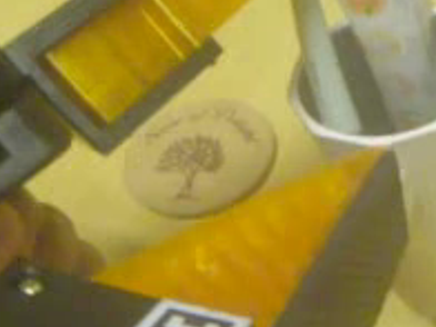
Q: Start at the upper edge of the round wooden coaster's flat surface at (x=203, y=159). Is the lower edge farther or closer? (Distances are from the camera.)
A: Closer
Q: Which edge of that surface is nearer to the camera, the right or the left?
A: The right edge
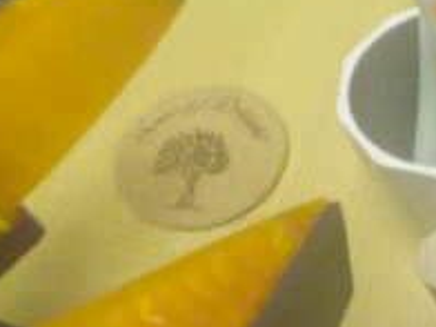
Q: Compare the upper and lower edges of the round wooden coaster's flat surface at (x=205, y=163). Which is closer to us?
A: The lower edge
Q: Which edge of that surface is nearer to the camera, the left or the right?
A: The right edge
